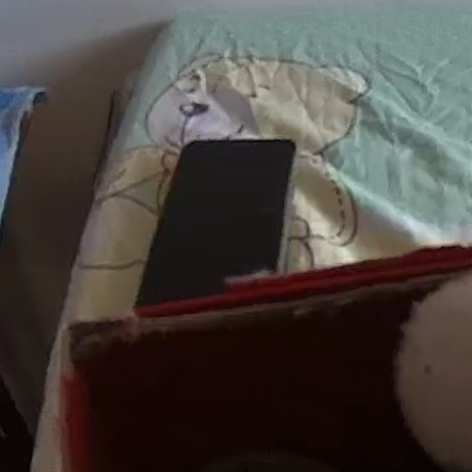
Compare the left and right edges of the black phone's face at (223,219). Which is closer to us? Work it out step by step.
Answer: Normal (right, down, forward): [-0.10, -0.76, -0.64]
Result: the right edge
